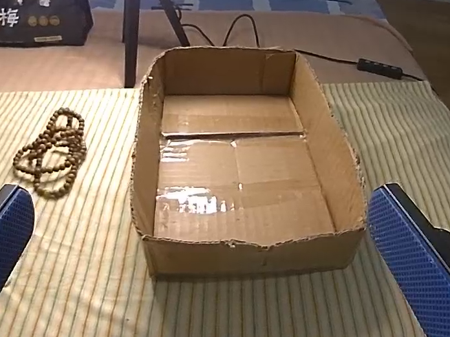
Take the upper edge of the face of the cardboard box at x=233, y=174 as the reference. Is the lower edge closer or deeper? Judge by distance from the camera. closer
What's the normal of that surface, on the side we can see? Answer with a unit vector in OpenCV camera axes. [0.03, -0.70, -0.72]
